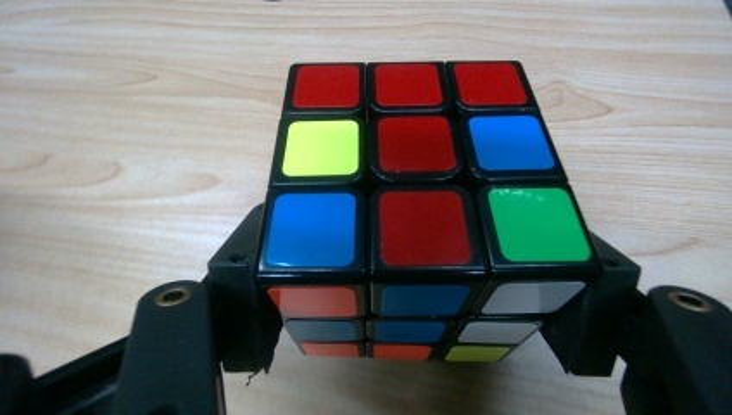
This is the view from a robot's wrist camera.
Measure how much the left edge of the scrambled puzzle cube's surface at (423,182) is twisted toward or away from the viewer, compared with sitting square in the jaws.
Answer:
away from the viewer by 3°
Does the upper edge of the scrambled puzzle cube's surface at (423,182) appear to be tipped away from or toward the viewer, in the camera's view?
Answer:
away from the viewer
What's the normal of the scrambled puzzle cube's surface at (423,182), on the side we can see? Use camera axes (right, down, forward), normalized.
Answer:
[-0.04, -0.50, -0.87]
